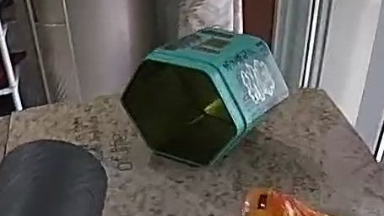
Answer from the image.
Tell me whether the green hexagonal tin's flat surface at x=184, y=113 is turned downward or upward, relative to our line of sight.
Downward.
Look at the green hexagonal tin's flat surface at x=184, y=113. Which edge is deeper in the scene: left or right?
The left edge.
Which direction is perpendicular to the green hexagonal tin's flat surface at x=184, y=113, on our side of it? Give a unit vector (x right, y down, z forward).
(-0.52, 0.42, -0.74)
